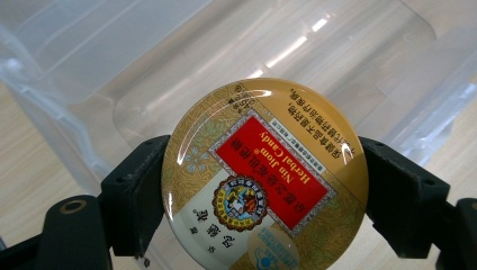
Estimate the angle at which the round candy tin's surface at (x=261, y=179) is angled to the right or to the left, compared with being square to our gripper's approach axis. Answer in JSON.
{"direction": "right", "degrees": 1}
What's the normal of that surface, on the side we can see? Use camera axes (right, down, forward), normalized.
[0.01, -0.07, -1.00]
